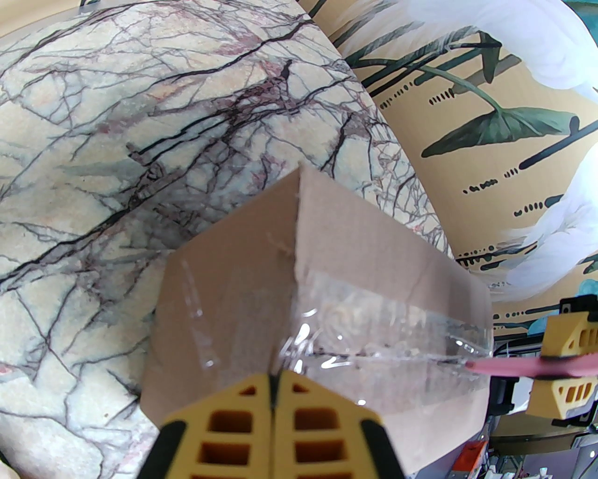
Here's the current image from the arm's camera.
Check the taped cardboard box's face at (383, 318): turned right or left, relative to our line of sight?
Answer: right
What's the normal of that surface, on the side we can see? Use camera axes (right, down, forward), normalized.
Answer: (0.62, -0.22, -0.75)
